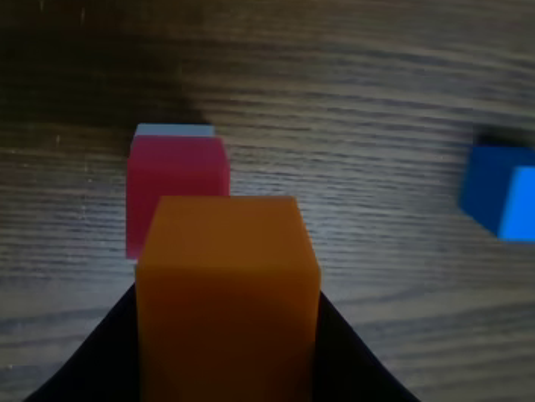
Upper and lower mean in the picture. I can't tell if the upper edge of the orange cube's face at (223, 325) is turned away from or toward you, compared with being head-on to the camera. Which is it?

toward

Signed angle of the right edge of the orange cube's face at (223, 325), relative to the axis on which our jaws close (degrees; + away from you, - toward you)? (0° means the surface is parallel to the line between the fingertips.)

6

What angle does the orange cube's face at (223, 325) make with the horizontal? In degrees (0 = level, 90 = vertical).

3°

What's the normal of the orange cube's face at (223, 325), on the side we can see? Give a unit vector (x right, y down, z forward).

x=0.13, y=0.33, z=-0.93

